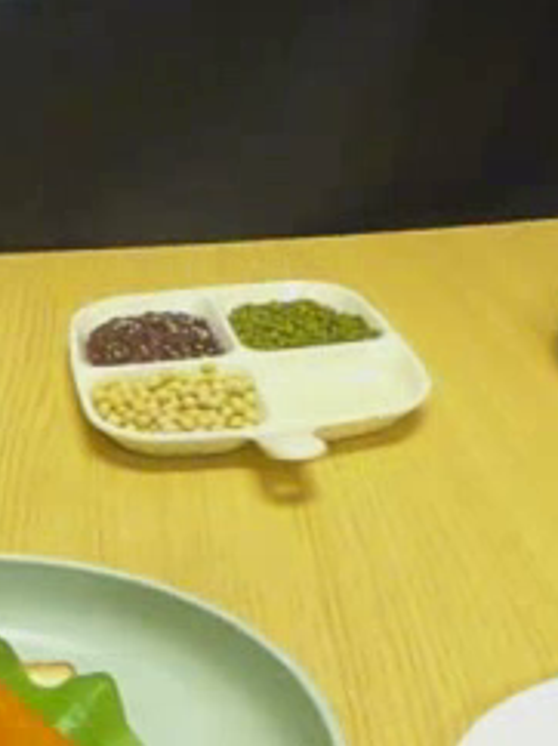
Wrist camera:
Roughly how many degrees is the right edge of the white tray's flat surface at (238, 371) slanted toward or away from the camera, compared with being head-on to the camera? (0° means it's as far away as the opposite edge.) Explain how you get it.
Normal (right, down, forward): x=0.07, y=-0.86, z=-0.50
Result: 6 degrees away
